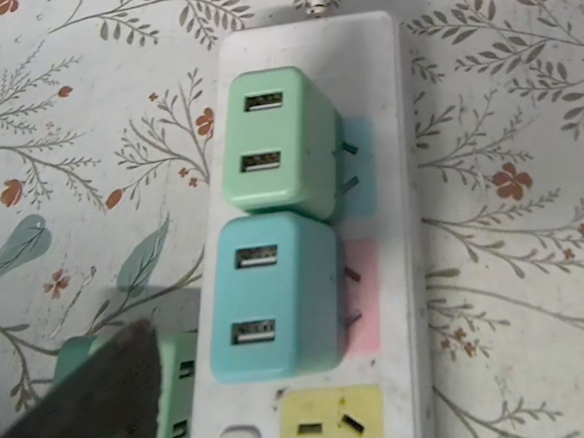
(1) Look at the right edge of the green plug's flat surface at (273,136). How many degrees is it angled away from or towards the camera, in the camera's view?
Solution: towards by 22 degrees
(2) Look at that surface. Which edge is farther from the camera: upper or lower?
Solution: upper
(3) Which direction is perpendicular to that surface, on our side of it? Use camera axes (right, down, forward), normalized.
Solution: x=-0.34, y=-0.15, z=-0.93
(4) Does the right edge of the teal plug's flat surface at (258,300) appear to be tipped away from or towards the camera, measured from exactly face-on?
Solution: towards
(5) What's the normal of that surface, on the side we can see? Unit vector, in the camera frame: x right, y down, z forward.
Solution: x=-0.34, y=-0.13, z=-0.93
